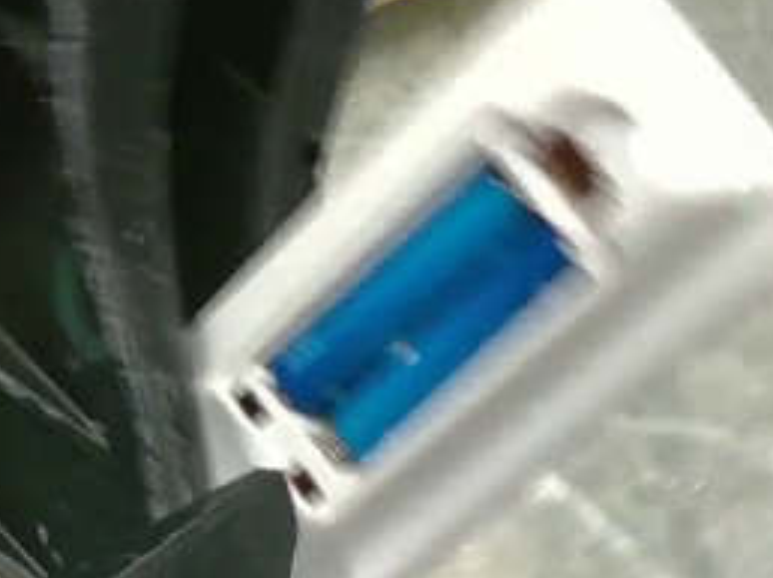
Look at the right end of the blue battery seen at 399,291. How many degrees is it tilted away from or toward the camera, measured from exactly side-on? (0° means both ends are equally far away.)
toward the camera by 22 degrees

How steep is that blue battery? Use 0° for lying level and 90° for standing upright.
40 degrees

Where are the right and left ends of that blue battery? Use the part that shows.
511,189 and 285,396

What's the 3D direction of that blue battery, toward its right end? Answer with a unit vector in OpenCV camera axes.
[0.68, -0.64, -0.37]

